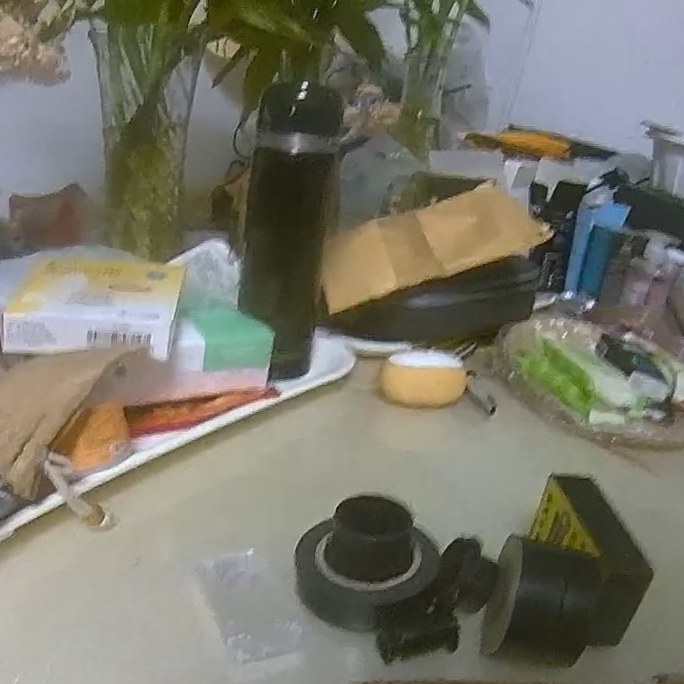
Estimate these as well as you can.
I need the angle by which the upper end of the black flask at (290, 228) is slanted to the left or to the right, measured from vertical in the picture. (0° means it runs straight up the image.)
Right by 4 degrees
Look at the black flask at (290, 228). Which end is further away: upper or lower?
Lower
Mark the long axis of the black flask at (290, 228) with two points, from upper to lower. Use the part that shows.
(301, 80) and (282, 378)
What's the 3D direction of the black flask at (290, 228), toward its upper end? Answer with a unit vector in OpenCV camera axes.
x=0.08, y=-0.93, z=-0.35
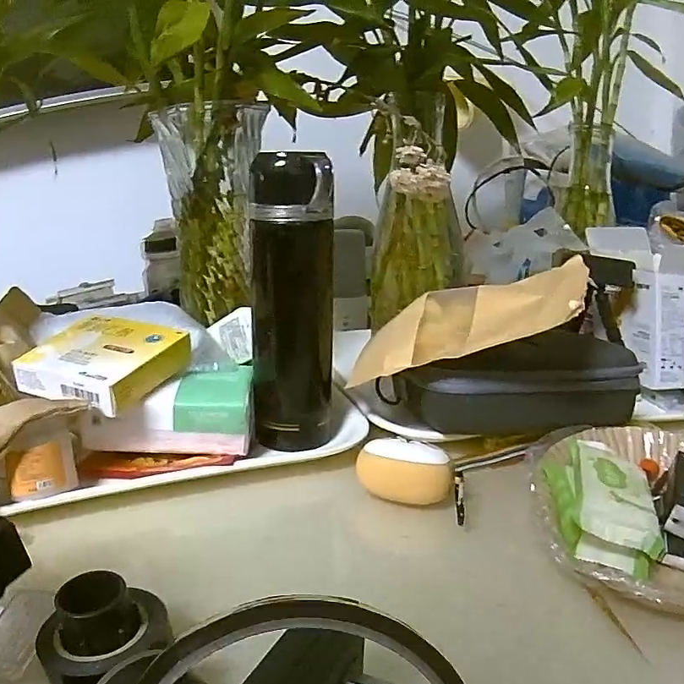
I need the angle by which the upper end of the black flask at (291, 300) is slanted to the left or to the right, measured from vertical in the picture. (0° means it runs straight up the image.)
0 degrees
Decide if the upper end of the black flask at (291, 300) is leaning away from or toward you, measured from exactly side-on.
Toward
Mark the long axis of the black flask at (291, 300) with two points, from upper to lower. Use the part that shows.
(291, 152) and (291, 450)
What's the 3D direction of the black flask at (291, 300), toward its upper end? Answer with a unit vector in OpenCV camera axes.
x=0.04, y=-0.96, z=-0.29
